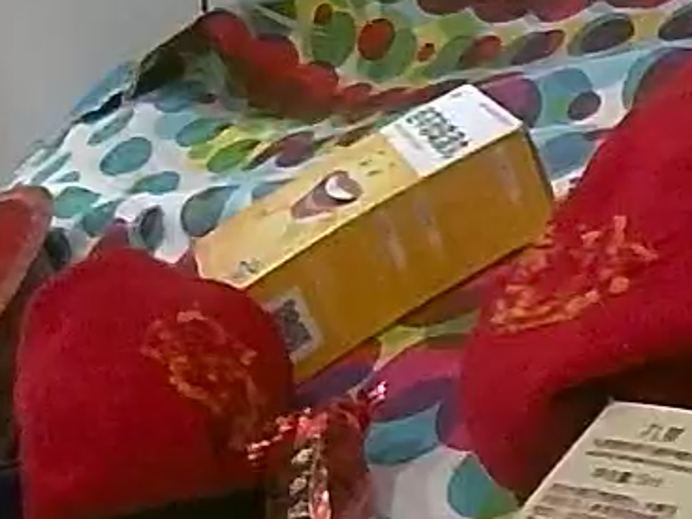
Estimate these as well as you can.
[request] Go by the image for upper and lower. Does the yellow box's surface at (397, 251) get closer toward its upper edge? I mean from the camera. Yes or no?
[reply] yes
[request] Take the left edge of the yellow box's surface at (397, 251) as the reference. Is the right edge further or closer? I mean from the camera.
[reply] further
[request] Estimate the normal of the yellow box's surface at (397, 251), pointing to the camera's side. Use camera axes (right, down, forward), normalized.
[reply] (0.19, 0.30, -0.94)
